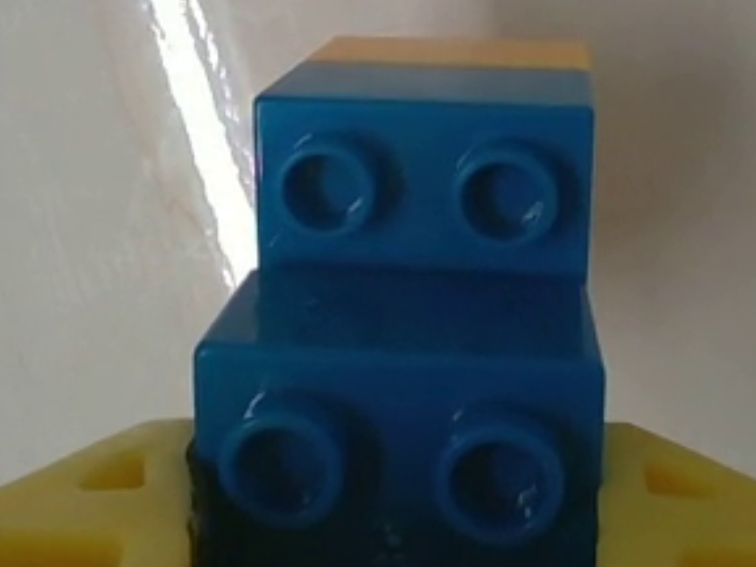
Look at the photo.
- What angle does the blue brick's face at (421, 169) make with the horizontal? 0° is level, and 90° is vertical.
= 9 degrees.
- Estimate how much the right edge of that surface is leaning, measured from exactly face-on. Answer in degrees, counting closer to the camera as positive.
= 5
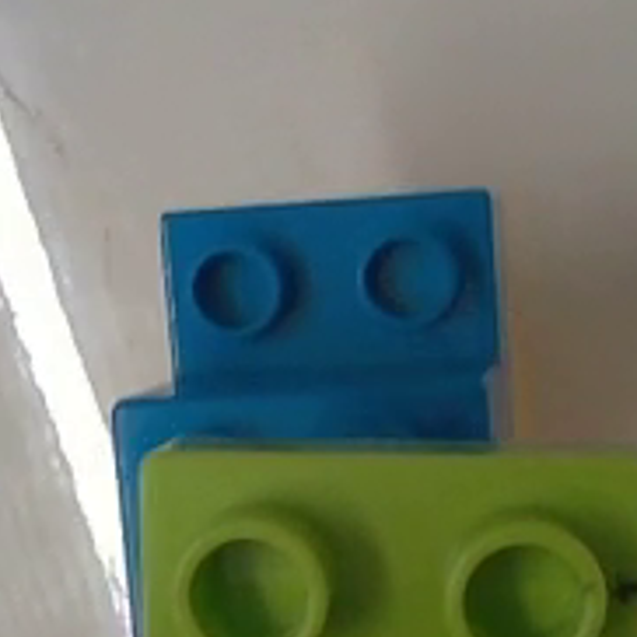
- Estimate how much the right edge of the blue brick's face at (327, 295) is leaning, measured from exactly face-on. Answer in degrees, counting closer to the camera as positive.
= 5
